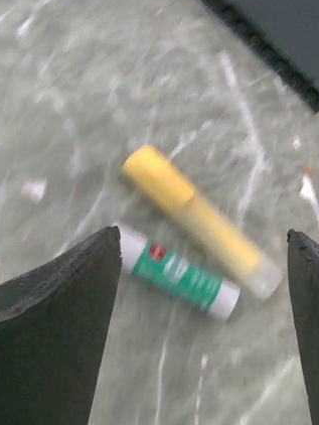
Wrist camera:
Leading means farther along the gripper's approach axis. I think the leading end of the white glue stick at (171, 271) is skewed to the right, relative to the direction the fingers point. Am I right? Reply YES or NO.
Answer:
NO
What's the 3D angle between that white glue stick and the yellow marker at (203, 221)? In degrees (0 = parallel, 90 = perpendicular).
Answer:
13°.
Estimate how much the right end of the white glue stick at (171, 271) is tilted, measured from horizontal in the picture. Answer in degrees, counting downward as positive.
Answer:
31
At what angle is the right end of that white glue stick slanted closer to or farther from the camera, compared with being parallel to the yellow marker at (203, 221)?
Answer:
2° closer.
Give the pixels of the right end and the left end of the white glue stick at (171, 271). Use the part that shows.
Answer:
(233, 309) and (108, 233)
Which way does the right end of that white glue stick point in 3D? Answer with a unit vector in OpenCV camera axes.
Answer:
[0.85, 0.52, -0.06]
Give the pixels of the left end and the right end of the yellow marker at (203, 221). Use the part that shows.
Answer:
(132, 153) and (274, 290)
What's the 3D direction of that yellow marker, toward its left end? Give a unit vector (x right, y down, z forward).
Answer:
[-0.71, -0.70, 0.05]
